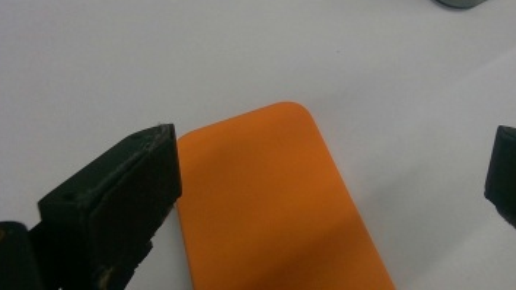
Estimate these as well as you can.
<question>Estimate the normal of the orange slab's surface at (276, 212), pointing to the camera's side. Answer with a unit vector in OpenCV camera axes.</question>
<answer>(-0.11, -0.40, -0.91)</answer>
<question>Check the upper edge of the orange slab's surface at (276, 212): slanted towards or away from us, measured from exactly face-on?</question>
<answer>Away</answer>
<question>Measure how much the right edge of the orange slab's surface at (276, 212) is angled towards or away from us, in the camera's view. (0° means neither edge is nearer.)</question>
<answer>Towards by 4 deg</answer>
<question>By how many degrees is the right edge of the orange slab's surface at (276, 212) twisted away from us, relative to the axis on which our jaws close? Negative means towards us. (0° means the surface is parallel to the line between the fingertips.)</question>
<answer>1</answer>
